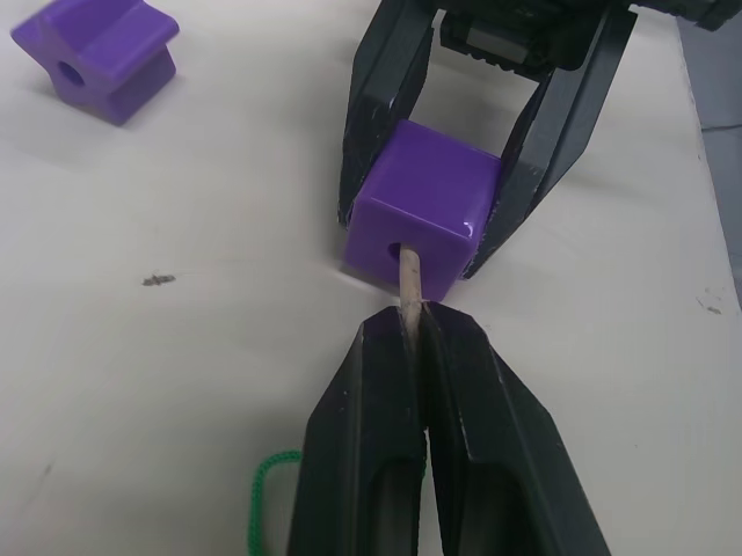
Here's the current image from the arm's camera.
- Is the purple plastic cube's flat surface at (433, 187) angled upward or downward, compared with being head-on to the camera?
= Up
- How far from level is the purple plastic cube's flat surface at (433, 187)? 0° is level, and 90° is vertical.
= 1°
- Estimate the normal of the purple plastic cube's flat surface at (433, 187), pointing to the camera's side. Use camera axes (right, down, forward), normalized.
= [0.13, -0.50, -0.86]
